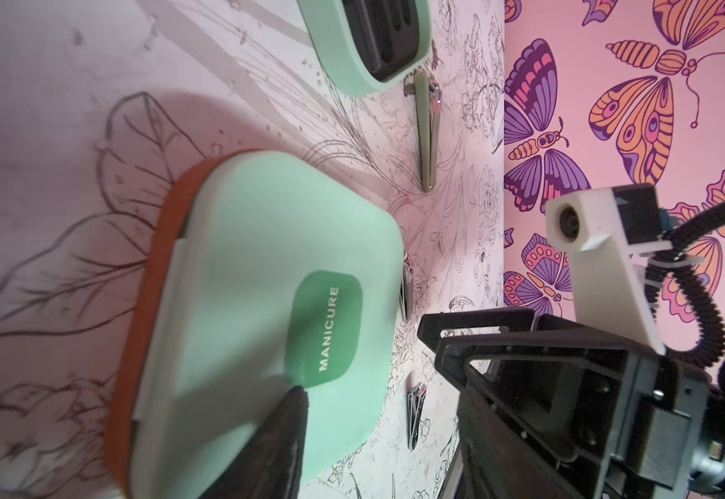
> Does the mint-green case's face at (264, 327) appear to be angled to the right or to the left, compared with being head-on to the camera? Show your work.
Normal (right, down, forward): [0.79, 0.06, -0.61]
Result: to the right
